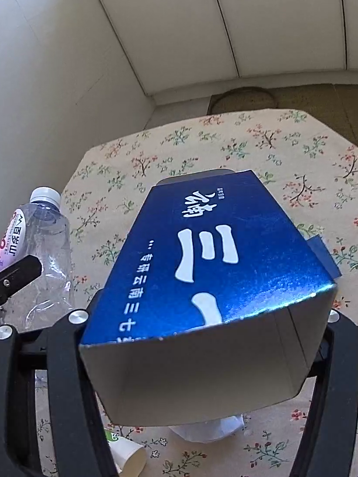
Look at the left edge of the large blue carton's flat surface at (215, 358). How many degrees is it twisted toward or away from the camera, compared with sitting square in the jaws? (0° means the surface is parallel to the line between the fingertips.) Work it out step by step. Normal (right, down, forward): (0.01, 0.36, -0.93)
Line between the fingertips: (1.00, 0.01, -0.09)
Result: 6° toward the camera.
